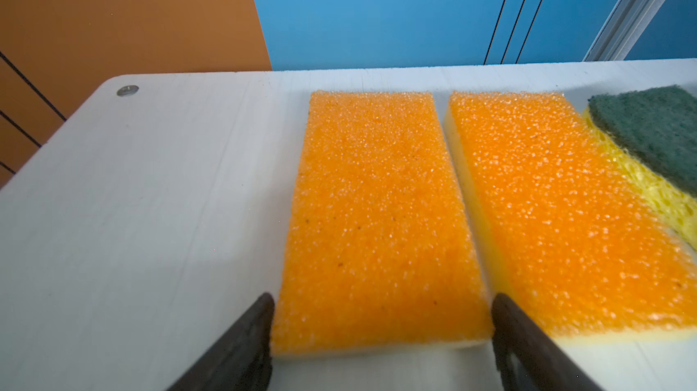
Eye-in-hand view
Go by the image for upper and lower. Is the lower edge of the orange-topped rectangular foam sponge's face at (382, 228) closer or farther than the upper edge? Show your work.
Normal (right, down, forward): [-0.04, -0.58, -0.81]
Result: closer

